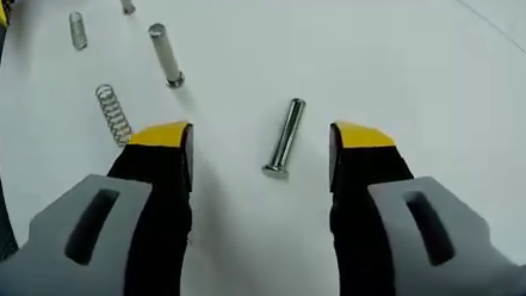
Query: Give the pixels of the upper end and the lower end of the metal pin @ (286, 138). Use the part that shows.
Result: (299, 98) and (272, 177)
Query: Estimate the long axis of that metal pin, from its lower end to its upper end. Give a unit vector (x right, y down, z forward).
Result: (0.33, -0.91, 0.25)
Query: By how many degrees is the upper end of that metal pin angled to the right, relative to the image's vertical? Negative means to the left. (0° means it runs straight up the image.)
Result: 19
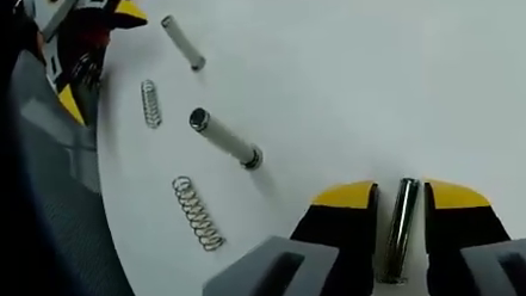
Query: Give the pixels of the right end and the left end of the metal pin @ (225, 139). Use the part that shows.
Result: (261, 163) and (191, 113)
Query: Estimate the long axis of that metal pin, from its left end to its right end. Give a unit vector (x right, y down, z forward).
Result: (0.45, 0.32, 0.83)
